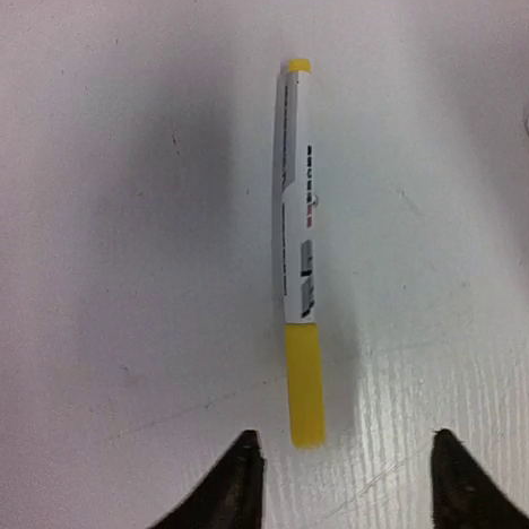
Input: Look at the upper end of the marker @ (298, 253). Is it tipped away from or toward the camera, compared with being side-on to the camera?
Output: away
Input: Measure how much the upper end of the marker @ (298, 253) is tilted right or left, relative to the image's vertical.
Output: left by 1°
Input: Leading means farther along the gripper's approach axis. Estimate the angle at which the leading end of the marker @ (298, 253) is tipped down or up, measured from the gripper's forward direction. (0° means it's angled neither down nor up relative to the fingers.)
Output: up by 58°
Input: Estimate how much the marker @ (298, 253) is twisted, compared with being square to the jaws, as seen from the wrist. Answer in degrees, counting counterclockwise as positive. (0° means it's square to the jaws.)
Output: 2
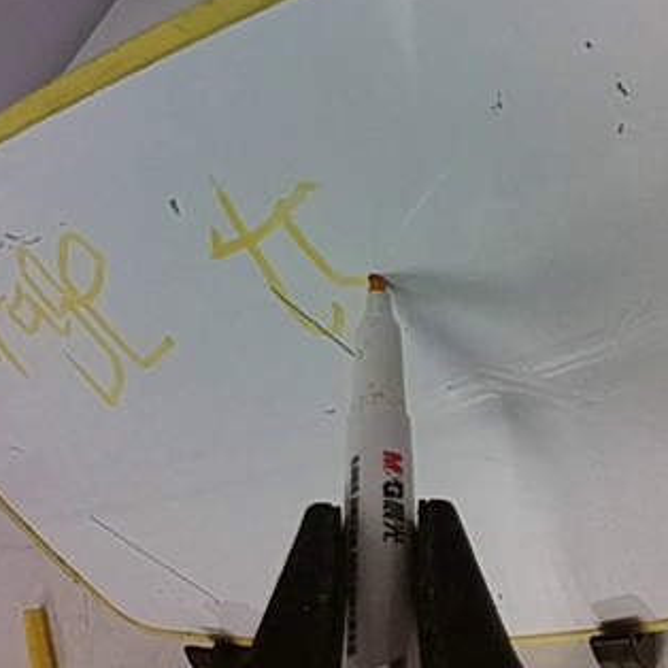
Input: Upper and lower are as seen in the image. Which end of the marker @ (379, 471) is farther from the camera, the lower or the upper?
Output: upper
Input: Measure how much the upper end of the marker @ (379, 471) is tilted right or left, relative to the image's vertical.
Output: left by 1°
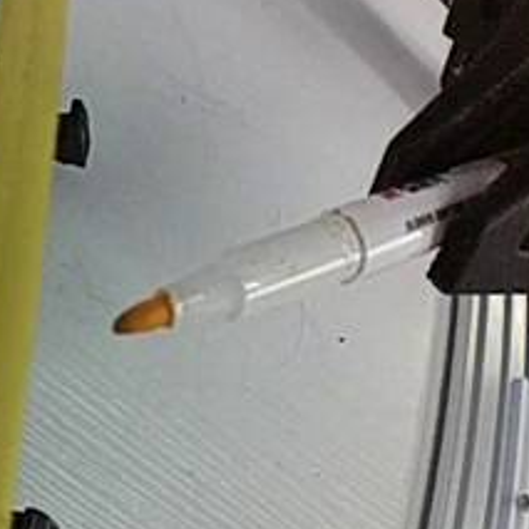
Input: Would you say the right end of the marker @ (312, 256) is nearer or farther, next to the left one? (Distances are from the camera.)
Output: farther
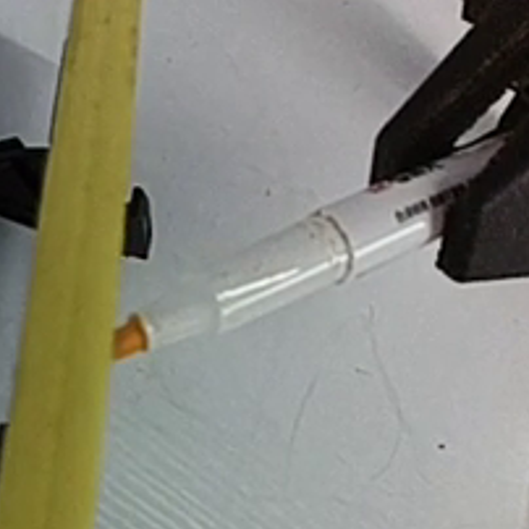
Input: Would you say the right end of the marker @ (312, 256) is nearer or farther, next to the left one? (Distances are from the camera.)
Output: farther
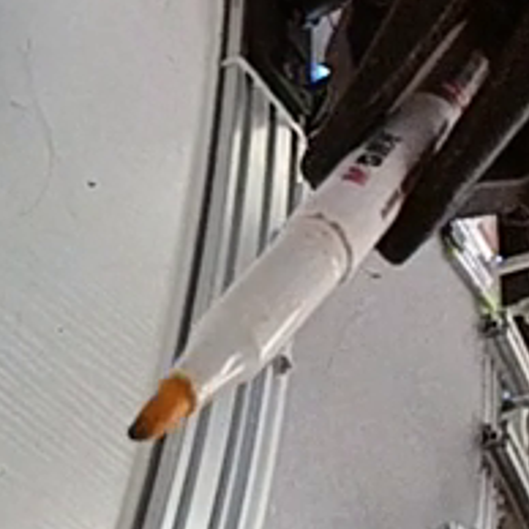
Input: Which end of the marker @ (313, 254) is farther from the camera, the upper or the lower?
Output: upper
